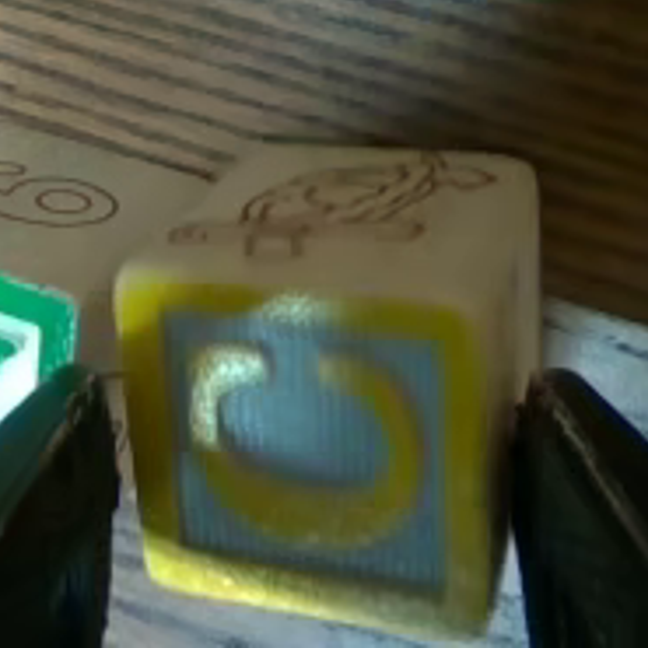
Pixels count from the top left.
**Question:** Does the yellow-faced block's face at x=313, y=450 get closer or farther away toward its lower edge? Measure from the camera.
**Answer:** Farther away.

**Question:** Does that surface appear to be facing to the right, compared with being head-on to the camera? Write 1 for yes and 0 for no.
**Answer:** 0

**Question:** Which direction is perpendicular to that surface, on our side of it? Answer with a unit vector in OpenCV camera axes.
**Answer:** (-0.24, 0.42, -0.87)

